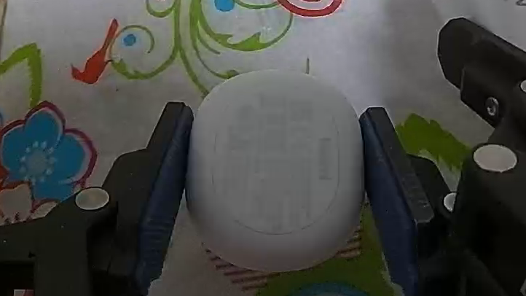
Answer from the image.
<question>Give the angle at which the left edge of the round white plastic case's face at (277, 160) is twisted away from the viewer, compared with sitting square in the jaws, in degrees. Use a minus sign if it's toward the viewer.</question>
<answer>1</answer>
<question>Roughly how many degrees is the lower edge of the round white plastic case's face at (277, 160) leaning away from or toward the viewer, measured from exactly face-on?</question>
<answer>15 deg toward</answer>
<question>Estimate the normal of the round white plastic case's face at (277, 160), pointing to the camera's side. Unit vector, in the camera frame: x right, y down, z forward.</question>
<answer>[-0.02, -0.29, -0.96]</answer>
